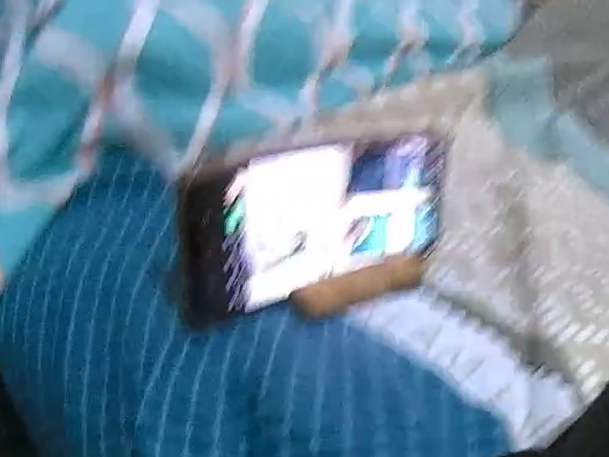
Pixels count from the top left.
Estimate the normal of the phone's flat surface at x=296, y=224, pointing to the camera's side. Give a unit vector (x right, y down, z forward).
[0.55, 0.13, -0.82]
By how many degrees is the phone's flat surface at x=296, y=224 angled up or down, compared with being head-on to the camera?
9° down
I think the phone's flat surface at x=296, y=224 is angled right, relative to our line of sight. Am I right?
yes
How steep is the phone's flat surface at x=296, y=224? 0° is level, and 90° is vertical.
68°
